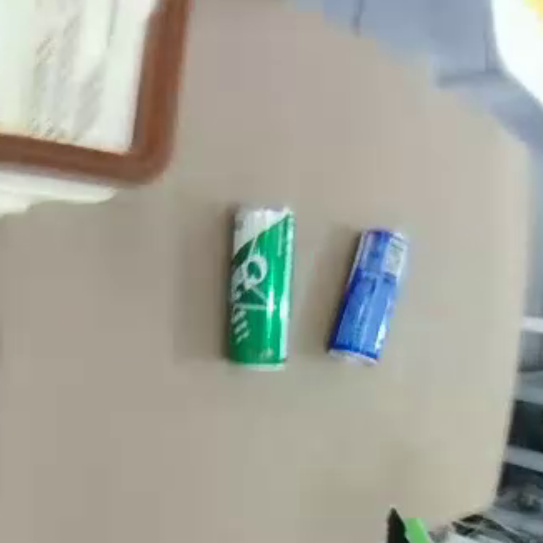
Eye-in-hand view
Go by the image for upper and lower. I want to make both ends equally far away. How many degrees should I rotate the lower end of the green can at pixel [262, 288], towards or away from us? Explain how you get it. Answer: Ends: lower [257, 368]; upper [266, 208]
Axis, upper to lower (right, down, forward): [-0.06, 1.00, -0.03]
Result: 0 deg
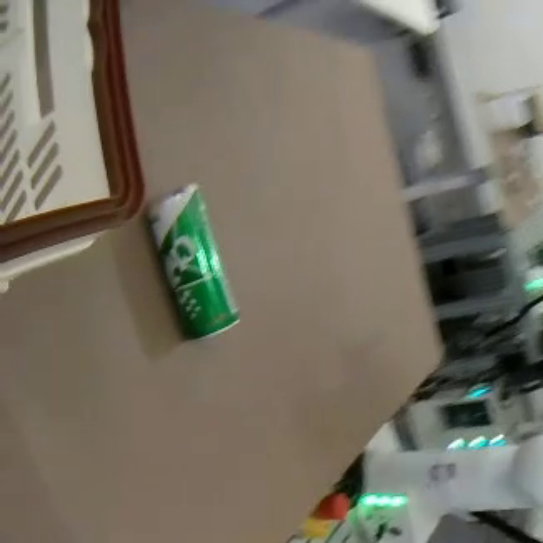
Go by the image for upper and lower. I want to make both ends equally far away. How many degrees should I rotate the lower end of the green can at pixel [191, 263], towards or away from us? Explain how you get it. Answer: Ends: lower [216, 334]; upper [170, 192]
Axis, upper to lower (right, down, forward): [0.32, 0.94, 0.10]
Result: turn it 2 deg towards us
